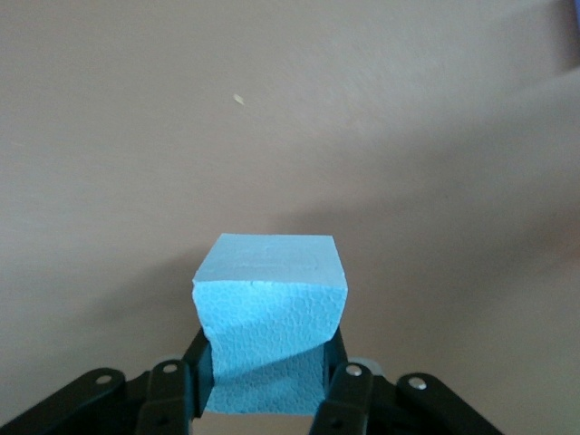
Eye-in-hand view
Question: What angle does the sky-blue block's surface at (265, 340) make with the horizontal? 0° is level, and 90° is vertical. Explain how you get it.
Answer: Normal (right, down, forward): [0.01, 0.26, -0.97]
Up: [0.21, 0.08, -0.97]
Result: 16 degrees

